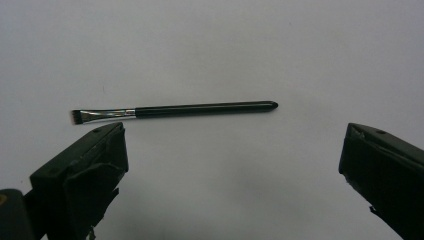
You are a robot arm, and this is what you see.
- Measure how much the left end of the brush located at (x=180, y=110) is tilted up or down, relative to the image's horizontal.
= Down by 3°
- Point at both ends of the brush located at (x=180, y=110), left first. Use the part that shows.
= (x=71, y=117) and (x=277, y=105)
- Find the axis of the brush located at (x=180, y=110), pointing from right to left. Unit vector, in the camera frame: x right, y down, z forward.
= (-1.00, 0.06, 0.01)
